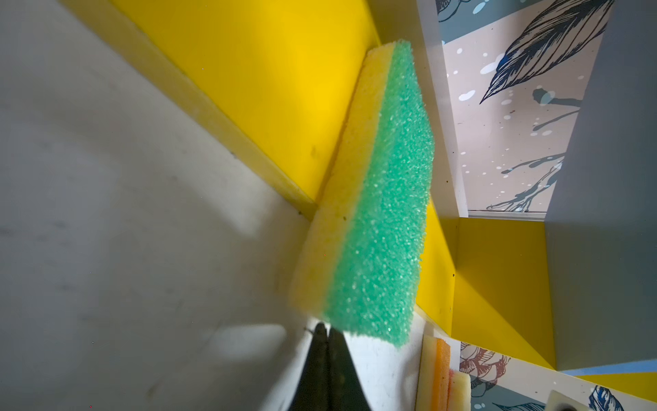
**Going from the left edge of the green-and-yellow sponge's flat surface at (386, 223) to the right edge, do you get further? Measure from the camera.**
yes

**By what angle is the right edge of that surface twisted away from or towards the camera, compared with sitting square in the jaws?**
away by 49 degrees

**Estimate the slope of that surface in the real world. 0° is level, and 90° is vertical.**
5 degrees

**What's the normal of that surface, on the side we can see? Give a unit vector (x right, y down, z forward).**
(0.77, 0.00, -0.64)

